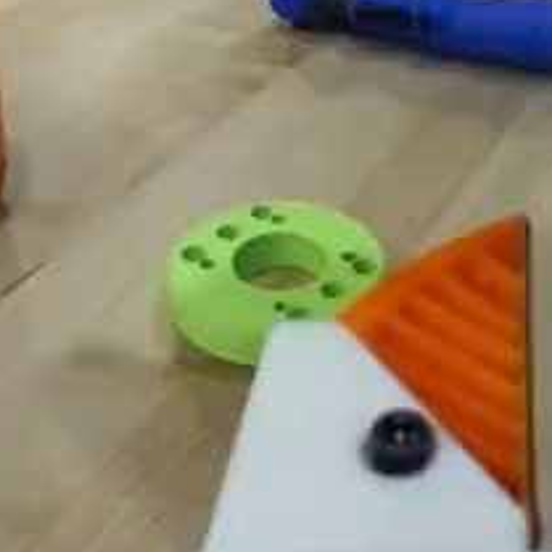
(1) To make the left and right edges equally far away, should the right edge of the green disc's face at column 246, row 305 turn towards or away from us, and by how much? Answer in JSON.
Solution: {"turn": "away", "degrees": 6}
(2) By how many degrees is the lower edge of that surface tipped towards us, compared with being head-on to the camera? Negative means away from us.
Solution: 48
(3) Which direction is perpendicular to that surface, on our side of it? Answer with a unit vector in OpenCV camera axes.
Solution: (-0.05, -0.76, -0.65)
